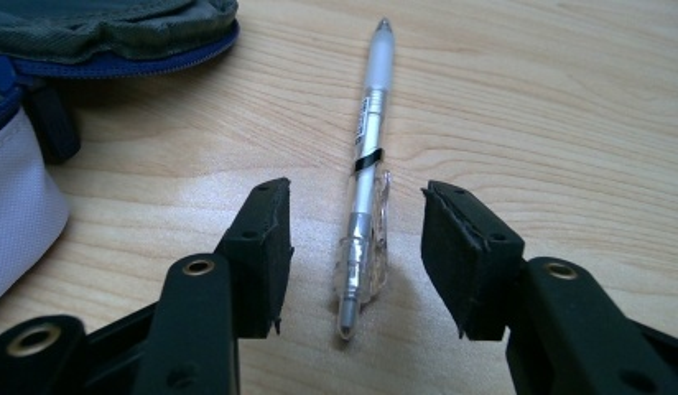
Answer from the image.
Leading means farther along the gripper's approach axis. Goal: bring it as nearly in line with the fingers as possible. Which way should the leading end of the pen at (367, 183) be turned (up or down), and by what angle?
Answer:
Turn it 43 deg down
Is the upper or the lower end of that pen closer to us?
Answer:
Lower
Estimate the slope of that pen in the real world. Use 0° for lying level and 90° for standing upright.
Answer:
1 deg
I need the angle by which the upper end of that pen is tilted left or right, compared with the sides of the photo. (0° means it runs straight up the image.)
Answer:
5 deg right
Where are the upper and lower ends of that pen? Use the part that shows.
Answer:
(381, 18) and (354, 340)
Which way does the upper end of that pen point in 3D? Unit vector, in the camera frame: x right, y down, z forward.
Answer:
(0.11, -0.86, 0.49)
